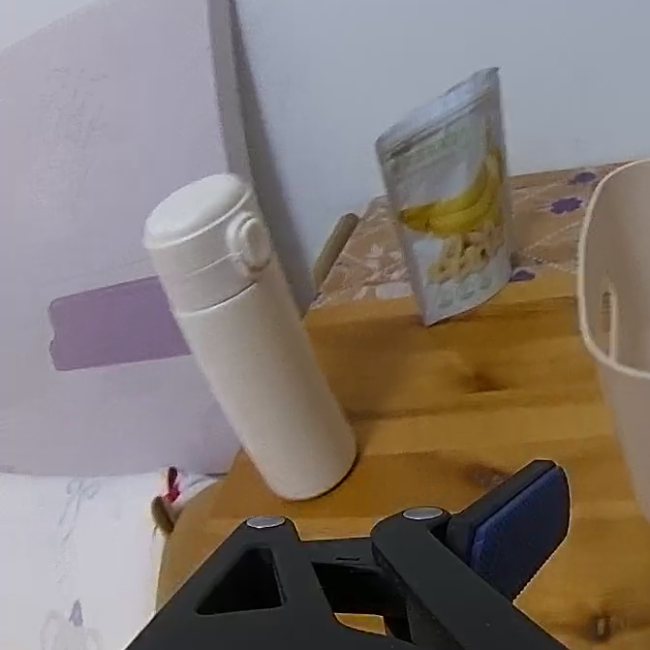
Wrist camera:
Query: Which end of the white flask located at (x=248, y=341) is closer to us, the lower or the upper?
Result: Upper
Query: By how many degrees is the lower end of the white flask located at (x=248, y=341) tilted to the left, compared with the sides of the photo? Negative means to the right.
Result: -23
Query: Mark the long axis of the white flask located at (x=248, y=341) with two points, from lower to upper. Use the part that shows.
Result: (x=323, y=492) and (x=190, y=183)
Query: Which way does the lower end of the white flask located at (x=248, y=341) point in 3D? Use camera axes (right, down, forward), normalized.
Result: (0.32, 0.80, 0.51)
